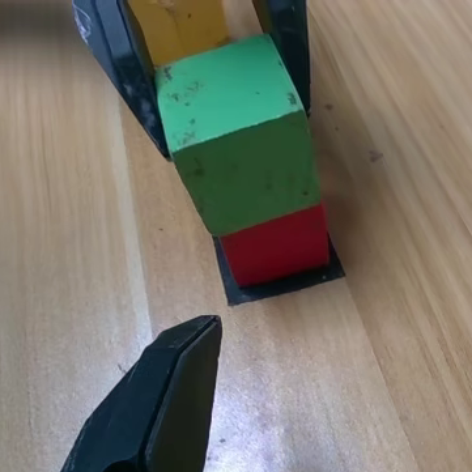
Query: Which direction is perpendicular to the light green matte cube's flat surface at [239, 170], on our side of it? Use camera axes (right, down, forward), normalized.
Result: [0.19, 0.73, -0.66]
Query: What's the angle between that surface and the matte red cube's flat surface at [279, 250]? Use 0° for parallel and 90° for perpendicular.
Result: 2°.
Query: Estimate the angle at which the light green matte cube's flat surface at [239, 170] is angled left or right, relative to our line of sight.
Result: 14° right.
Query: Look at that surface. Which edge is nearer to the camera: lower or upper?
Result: The upper edge.
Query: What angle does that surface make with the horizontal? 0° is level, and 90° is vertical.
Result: 88°.
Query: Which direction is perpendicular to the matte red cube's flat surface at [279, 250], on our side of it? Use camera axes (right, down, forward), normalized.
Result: [0.18, 0.75, -0.64]
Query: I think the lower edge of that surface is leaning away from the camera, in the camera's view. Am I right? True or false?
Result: True.
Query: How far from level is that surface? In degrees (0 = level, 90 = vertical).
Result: 90°.
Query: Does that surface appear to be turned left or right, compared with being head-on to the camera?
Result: Right.
